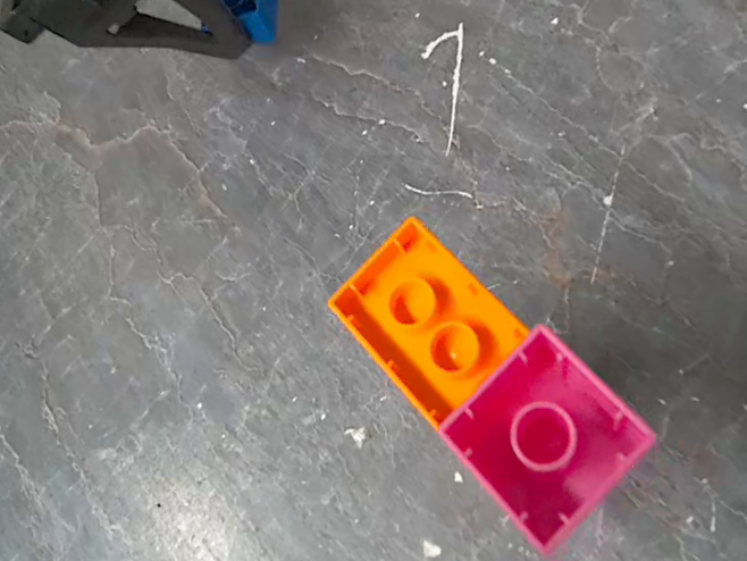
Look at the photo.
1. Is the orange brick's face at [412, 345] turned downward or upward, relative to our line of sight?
Up.
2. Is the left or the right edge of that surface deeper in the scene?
Left.
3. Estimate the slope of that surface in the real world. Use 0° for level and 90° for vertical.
2 deg.
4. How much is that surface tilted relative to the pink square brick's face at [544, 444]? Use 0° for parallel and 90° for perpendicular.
6 deg.
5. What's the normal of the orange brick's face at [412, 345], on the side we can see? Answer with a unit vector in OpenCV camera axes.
(-0.31, -0.33, -0.89)
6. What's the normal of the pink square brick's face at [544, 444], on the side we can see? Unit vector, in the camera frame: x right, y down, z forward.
(-0.23, -0.38, -0.89)
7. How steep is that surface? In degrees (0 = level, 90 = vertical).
4 deg.
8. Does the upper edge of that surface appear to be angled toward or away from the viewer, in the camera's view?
Away.
